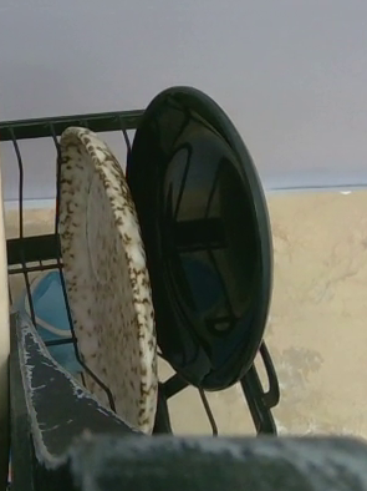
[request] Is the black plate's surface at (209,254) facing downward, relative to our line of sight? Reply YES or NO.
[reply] YES
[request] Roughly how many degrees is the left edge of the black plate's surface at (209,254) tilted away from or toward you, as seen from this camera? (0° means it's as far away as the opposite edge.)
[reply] Away from me by 58 degrees
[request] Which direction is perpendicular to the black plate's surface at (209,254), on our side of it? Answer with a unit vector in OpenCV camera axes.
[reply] (-0.86, 0.09, -0.50)
